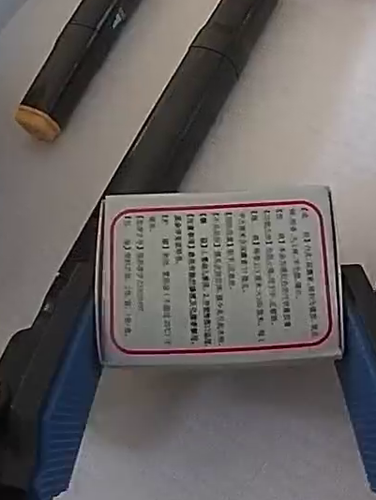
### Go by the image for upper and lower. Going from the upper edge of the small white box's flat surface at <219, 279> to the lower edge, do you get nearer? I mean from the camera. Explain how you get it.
Normal (right, down, forward): (-0.16, -0.21, -0.96)
Result: yes

